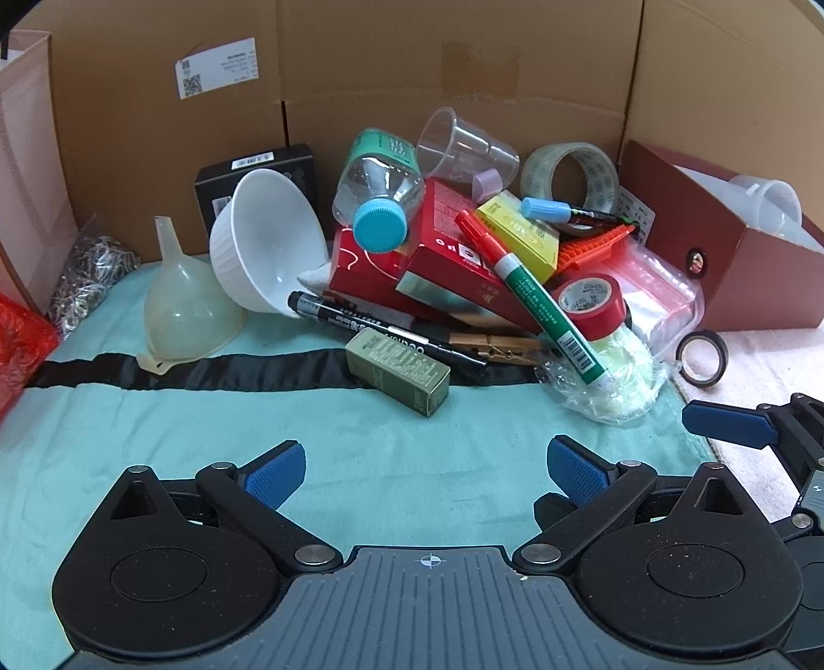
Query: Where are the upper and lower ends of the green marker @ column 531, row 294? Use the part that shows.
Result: column 459, row 213 and column 598, row 378
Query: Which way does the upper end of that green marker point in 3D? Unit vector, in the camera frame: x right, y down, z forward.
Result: x=-0.57, y=-0.77, z=0.30
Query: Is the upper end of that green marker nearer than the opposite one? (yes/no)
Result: no
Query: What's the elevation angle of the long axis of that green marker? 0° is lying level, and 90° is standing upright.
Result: 22 deg
